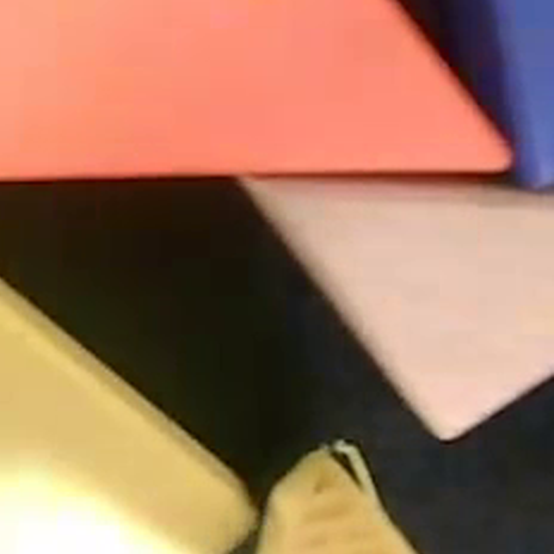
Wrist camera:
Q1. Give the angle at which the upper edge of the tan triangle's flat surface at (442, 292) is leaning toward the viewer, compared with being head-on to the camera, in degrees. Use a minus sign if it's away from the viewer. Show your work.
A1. Normal (right, down, forward): [0.30, 0.44, -0.84]
Result: 30

